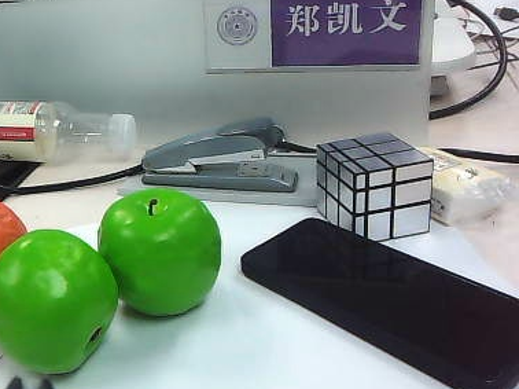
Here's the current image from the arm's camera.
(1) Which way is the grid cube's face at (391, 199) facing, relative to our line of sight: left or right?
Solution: Right
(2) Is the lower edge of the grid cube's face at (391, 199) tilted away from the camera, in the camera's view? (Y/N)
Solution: Y
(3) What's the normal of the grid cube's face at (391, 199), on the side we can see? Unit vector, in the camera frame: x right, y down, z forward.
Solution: (0.35, 0.42, -0.84)
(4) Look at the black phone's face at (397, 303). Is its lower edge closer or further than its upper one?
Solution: Closer
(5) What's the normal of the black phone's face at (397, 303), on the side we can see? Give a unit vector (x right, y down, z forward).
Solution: (-0.04, -0.88, -0.48)
